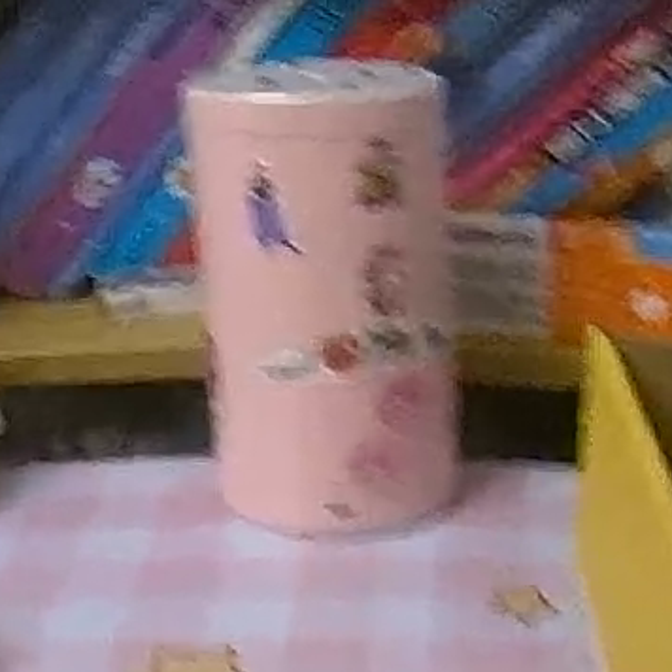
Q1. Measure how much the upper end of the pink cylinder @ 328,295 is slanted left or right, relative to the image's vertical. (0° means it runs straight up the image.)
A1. left by 4 degrees

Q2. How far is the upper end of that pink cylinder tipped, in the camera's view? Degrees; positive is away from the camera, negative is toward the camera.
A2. -18

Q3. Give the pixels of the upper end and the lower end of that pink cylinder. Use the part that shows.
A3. 309,60 and 344,536

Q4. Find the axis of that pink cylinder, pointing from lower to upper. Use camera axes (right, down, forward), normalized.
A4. x=-0.05, y=-0.94, z=-0.33

